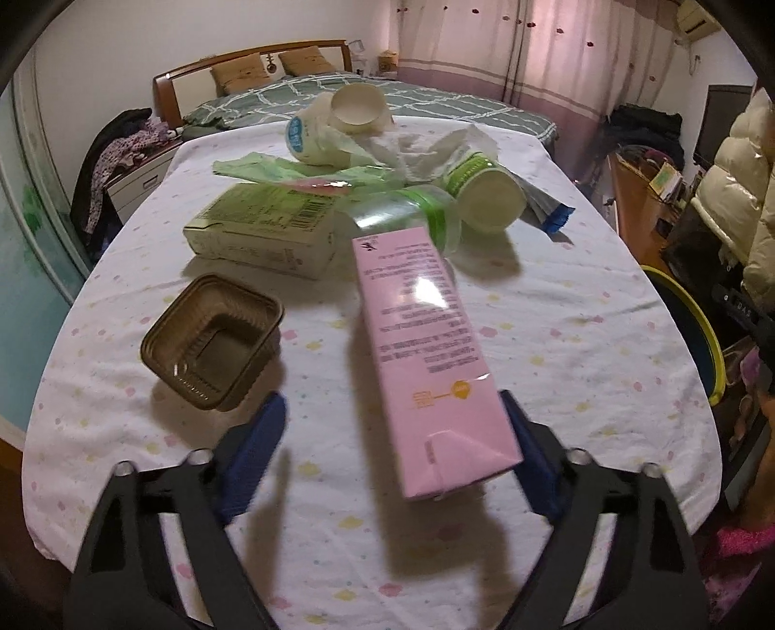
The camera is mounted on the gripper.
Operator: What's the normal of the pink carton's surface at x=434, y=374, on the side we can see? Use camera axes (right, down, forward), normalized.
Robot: [-0.06, -0.59, -0.80]
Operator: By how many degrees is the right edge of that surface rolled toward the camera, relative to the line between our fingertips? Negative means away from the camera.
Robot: 5
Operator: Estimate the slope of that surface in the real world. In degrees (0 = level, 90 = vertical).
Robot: 7 degrees
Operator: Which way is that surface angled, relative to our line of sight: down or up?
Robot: up
